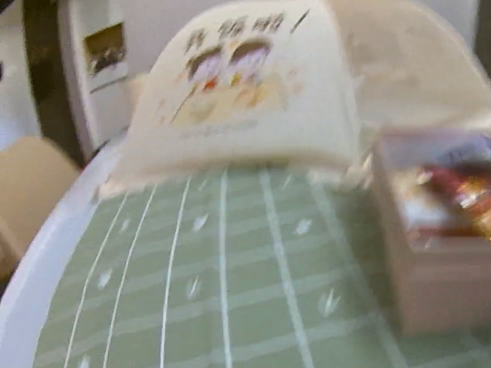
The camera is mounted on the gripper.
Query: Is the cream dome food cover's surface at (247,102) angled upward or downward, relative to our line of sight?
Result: up
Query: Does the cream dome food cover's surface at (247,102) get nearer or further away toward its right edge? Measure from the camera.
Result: nearer
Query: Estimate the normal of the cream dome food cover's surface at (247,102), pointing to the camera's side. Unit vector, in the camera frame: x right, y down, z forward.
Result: [-0.45, -0.13, -0.89]
